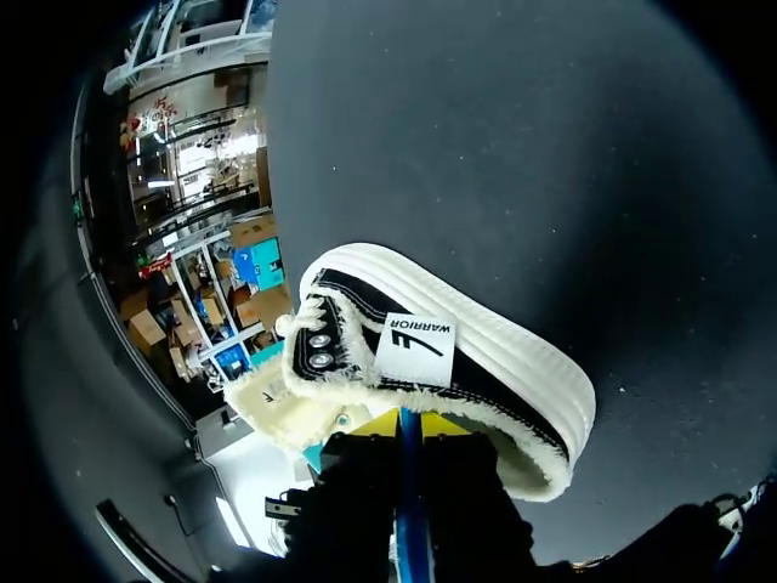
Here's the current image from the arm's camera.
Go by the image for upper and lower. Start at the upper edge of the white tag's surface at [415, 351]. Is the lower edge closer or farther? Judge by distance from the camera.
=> closer
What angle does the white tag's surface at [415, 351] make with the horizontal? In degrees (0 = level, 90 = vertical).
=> 79°
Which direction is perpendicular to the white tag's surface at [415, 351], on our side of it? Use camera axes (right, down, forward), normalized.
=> x=-0.14, y=-0.74, z=-0.66
